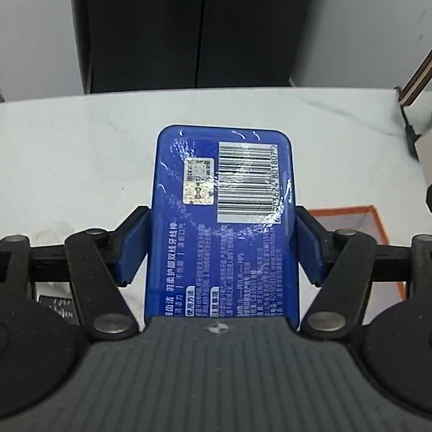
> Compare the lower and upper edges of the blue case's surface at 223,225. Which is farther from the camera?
the upper edge
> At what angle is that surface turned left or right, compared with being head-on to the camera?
5 degrees right
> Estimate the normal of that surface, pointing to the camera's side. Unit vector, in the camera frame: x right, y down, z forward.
[0.06, -0.28, -0.96]
